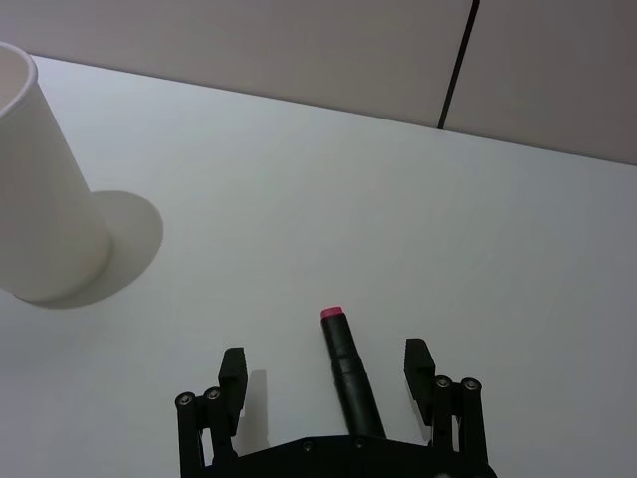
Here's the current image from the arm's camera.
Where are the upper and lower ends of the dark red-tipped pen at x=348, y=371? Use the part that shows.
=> x=329, y=307 and x=369, y=442
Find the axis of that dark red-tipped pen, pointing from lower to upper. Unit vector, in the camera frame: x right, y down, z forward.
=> [-0.24, -0.76, 0.60]
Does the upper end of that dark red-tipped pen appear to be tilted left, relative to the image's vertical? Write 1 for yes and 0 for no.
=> 1
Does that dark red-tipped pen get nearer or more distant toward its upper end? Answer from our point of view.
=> more distant
